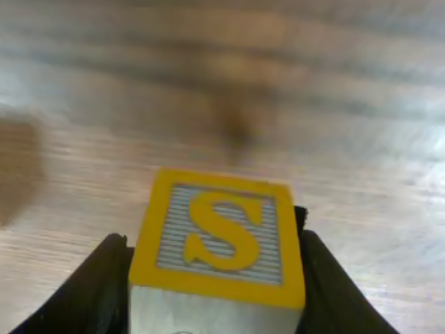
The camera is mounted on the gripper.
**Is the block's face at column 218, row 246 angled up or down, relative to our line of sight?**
Up

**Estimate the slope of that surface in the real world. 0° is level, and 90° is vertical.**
86°

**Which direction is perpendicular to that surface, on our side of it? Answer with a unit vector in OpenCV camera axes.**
(0.12, -0.72, -0.68)

